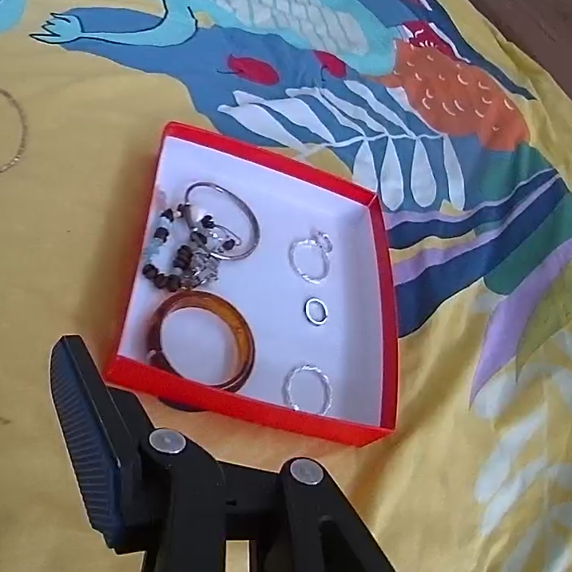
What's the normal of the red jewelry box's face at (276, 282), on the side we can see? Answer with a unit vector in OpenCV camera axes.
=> (0.49, -0.49, -0.72)
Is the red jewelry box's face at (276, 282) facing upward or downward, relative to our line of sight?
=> Up.
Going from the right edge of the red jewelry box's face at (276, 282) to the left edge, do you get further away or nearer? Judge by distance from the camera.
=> Nearer.
